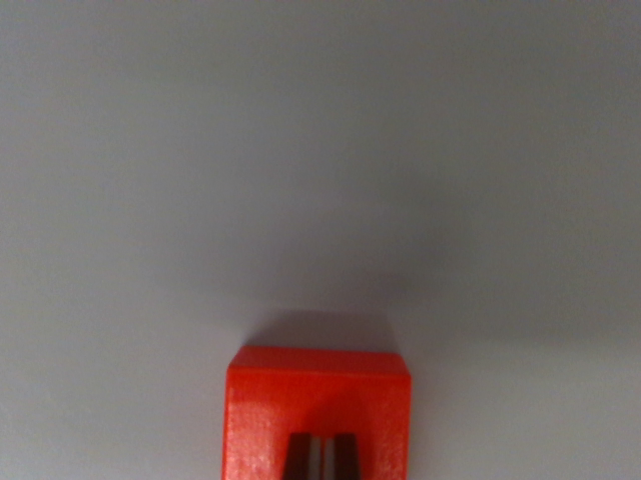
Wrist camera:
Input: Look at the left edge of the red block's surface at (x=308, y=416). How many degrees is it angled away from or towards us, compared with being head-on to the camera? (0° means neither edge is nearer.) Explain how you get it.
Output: Normal (right, down, forward): (-0.01, 0.05, -1.00)
Result: Away by 1 degree.
